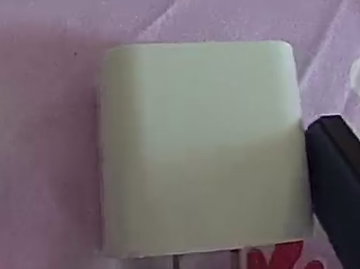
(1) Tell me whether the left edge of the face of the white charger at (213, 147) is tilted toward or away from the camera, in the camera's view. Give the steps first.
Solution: Normal (right, down, forward): x=0.18, y=-0.15, z=-0.97
Result: toward
